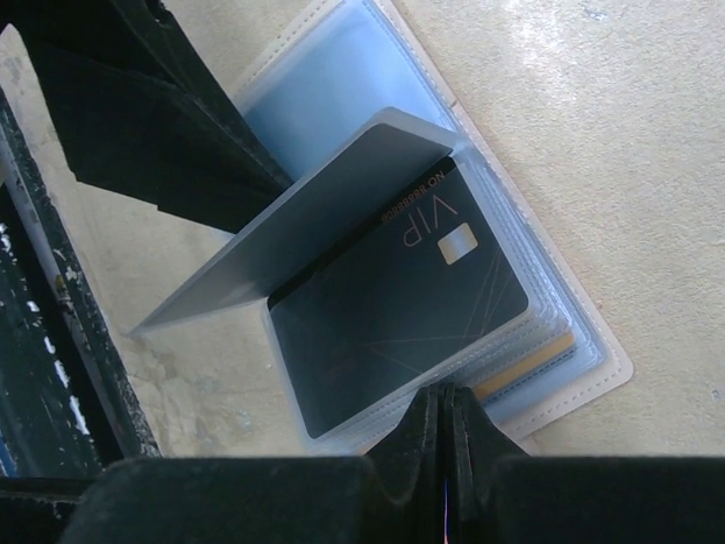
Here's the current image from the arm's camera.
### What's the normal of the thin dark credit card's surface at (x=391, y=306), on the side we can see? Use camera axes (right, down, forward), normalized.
[-0.54, -0.08, -0.84]

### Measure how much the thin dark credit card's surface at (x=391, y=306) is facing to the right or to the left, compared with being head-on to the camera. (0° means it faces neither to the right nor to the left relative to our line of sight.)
29° to the left.

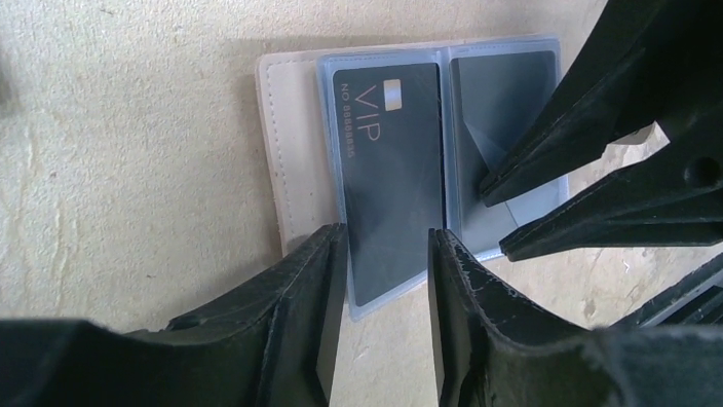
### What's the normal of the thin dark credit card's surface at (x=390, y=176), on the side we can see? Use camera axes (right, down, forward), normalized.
[0.54, 0.26, -0.80]

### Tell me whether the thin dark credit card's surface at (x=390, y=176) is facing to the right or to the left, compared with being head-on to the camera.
To the right.

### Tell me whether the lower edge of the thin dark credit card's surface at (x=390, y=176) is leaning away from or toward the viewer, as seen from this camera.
Away from the viewer.

